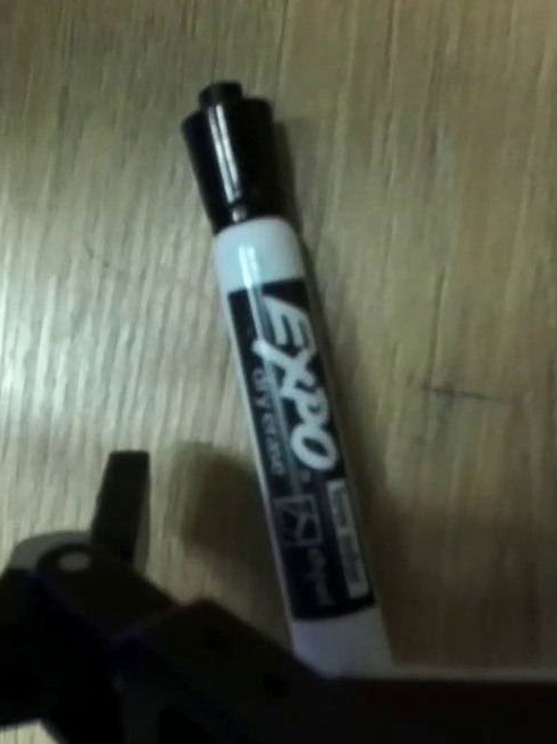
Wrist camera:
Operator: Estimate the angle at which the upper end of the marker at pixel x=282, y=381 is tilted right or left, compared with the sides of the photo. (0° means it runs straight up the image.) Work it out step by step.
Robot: Ends: upper x=222, y=81; lower x=342, y=678
Result: Left by 11°
